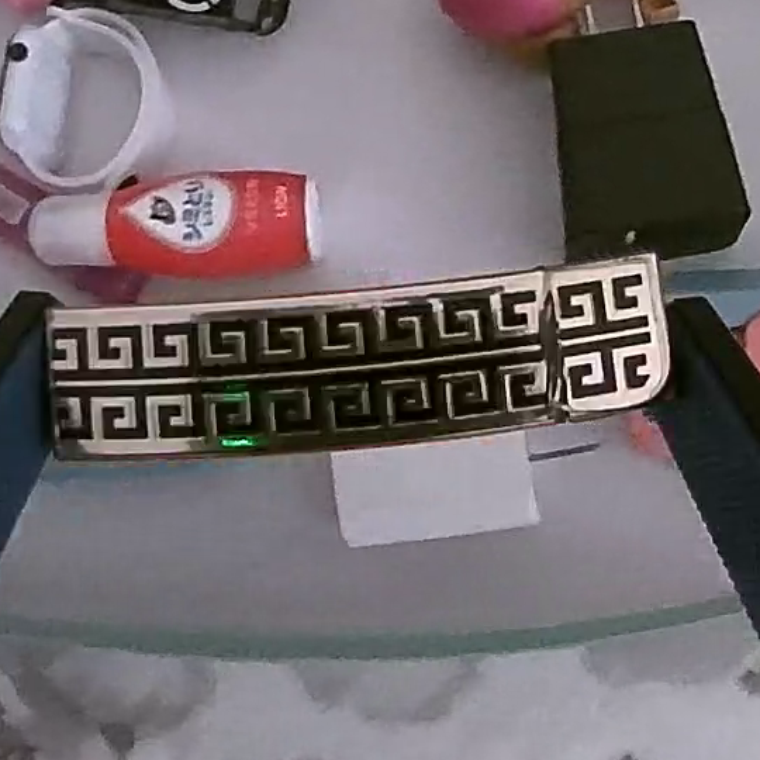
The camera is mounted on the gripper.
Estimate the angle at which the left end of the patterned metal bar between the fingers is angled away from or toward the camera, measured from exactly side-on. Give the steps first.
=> Ends: left (49, 394); right (667, 324)
Axis, right to left (right, down, forward): [-0.99, 0.12, 0.00]
Result: 1° away
